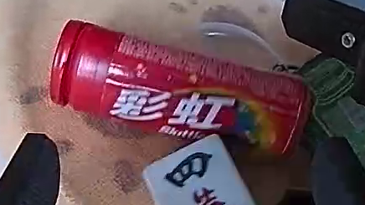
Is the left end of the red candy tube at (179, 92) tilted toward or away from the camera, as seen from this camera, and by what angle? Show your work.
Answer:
Ends: left (50, 62); right (308, 119)
Axis, right to left (right, down, forward): (-0.97, -0.21, -0.14)
Result: toward by 8°
